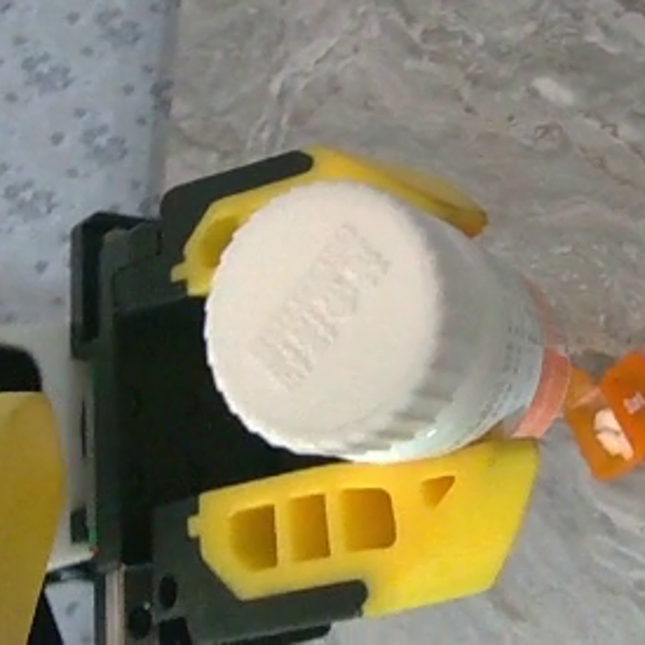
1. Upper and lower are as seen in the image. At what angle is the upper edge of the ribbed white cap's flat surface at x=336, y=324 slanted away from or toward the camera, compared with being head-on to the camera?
away from the camera by 8 degrees
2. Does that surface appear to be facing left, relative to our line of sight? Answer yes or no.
yes
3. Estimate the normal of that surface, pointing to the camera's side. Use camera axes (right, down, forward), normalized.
[-0.42, -0.12, -0.90]
